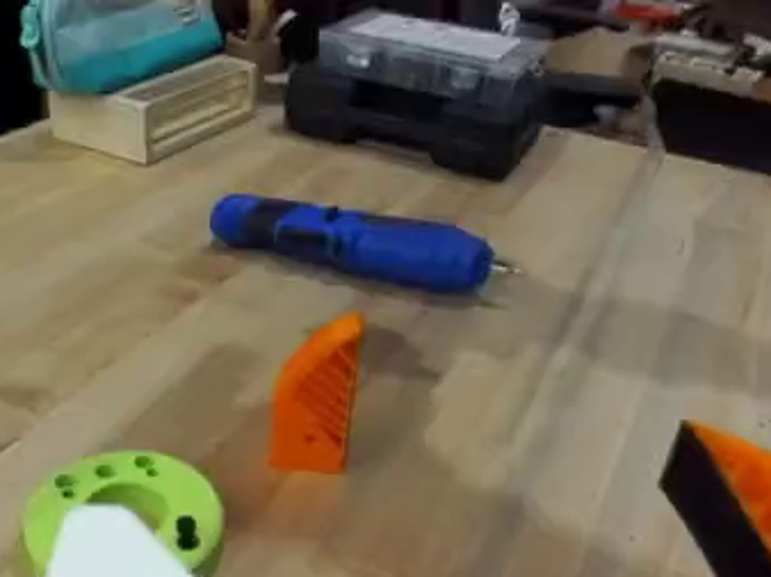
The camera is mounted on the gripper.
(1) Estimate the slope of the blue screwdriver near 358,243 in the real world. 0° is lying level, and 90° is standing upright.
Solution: 1 degree
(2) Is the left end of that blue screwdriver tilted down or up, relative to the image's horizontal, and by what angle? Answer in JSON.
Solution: {"direction": "up", "degrees": 13}
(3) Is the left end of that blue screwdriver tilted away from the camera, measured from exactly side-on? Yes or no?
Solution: yes
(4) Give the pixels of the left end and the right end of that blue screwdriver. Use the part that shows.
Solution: 212,210 and 508,276
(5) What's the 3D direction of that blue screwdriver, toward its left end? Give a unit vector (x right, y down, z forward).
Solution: [-0.96, -0.24, 0.17]
